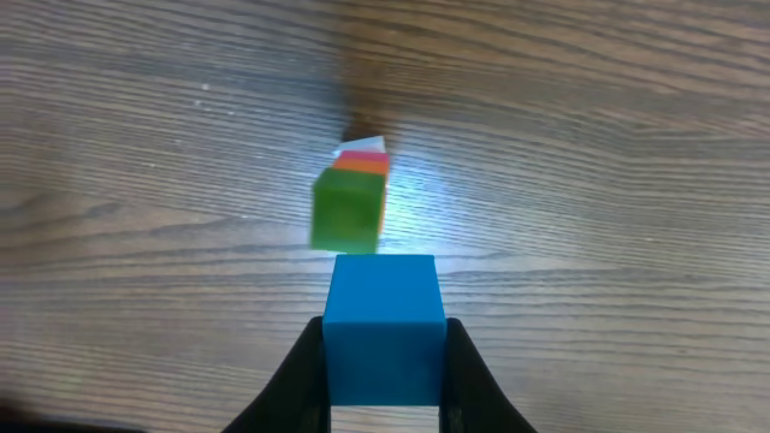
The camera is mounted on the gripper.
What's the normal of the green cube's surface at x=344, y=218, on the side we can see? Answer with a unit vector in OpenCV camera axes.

x=-0.08, y=0.30, z=-0.95

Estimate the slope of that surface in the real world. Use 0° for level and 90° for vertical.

4°

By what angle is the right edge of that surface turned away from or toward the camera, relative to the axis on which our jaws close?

4° toward the camera

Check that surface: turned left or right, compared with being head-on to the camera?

left

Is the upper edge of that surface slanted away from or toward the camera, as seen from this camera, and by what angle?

18° toward the camera

